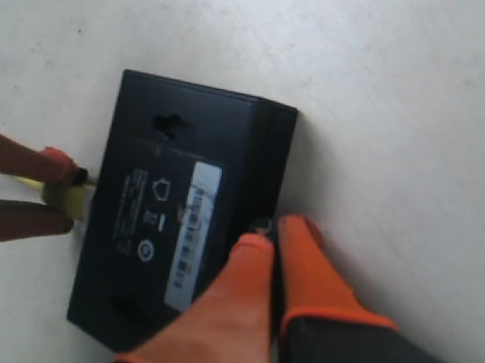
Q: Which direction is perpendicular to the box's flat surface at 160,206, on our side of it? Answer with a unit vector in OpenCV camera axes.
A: (-0.55, 0.02, -0.83)
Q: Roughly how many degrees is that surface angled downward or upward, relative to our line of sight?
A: Downward by 5 deg.
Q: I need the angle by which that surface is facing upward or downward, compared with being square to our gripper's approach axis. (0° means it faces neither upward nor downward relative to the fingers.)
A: Upward by 25 deg.
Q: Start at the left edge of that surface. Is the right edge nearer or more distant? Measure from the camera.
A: Nearer.
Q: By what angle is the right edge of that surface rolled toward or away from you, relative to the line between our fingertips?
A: Toward me by 30 deg.
